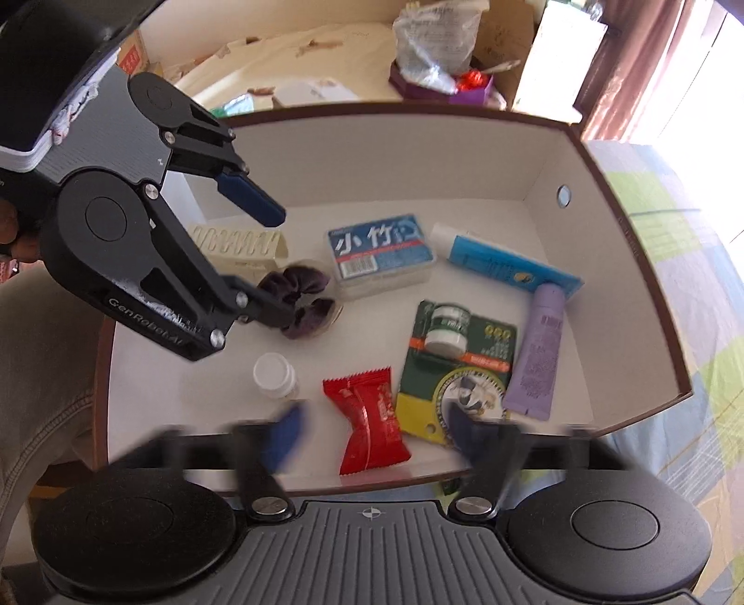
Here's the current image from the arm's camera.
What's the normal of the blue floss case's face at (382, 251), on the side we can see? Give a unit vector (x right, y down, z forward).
[0.05, -0.42, -0.91]
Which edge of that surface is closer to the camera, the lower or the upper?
lower
